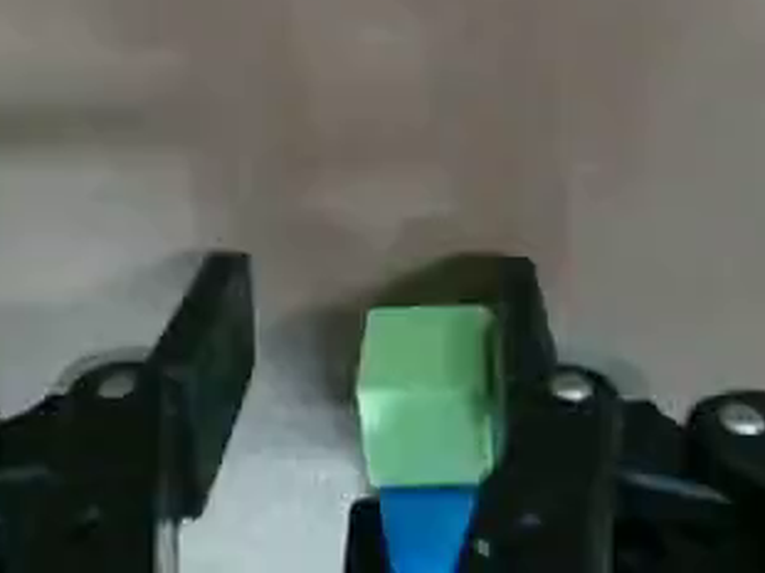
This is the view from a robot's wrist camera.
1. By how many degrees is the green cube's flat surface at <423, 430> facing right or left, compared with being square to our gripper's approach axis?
3° left.
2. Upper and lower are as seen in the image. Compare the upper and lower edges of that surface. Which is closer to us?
Upper.
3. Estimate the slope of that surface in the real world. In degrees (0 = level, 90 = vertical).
5°.
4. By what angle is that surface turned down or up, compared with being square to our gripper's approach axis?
4° down.
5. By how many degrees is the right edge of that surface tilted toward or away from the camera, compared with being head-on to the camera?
5° toward.
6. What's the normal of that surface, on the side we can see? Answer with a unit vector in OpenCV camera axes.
x=-0.10, y=0.48, z=-0.87
